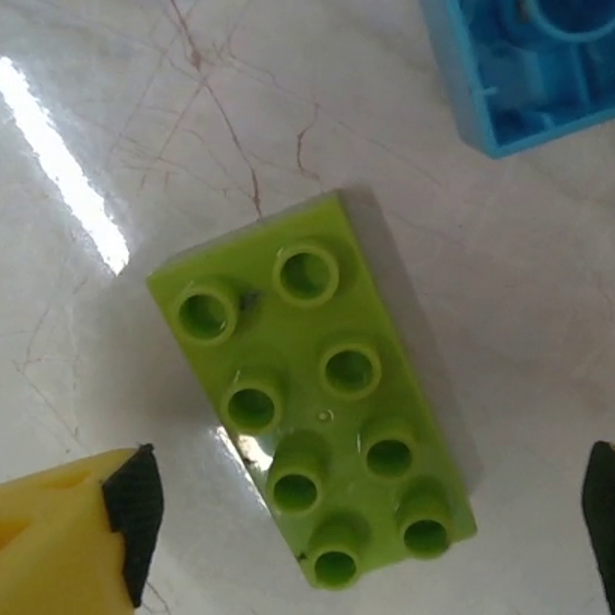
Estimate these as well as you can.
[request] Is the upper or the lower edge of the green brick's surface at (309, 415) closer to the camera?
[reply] Upper
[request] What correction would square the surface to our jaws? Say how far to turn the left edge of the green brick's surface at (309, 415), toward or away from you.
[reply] Turn it 3° away from me
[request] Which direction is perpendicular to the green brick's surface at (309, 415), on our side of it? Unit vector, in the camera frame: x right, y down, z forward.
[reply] x=-0.05, y=0.34, z=-0.94
